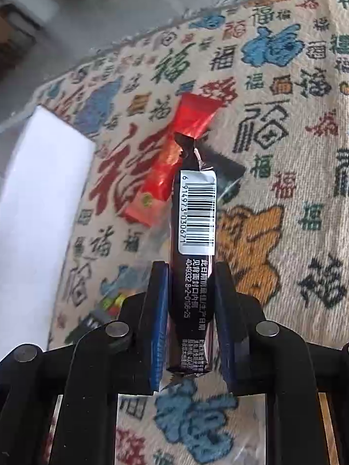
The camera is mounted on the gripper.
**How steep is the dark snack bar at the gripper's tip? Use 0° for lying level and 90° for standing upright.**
6 degrees

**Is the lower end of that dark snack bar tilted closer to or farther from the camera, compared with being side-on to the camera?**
closer

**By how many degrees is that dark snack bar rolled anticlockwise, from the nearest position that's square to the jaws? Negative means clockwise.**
-2

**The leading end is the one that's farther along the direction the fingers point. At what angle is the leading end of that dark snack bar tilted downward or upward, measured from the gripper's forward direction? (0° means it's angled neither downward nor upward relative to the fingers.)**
up by 57 degrees

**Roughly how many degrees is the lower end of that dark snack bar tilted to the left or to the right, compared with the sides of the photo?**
left by 1 degree

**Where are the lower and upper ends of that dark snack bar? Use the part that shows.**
(189, 375) and (195, 134)

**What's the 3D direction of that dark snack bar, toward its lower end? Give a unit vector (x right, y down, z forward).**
[-0.04, 0.98, -0.19]

